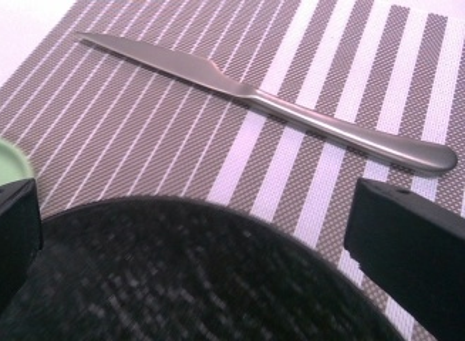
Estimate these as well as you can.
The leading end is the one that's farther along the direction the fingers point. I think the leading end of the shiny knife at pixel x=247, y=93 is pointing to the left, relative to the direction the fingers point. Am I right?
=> Yes.
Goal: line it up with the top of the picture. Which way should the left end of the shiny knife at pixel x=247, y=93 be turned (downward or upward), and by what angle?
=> Turn it downward by 22°.
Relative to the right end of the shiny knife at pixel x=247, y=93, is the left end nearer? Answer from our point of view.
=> No.
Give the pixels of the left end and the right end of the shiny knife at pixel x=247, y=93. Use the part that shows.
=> x=77, y=26 and x=449, y=173
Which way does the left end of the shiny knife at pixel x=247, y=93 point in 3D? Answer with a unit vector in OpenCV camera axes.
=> [-0.90, -0.44, 0.07]
